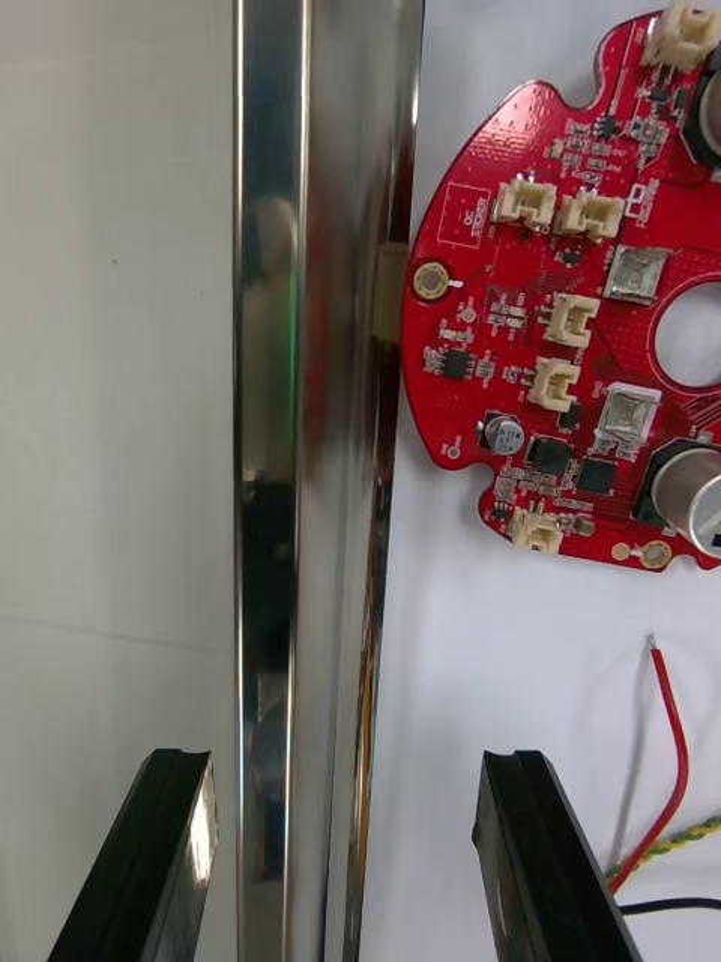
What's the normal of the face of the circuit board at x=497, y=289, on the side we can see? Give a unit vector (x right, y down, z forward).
[-0.02, 0.31, -0.95]
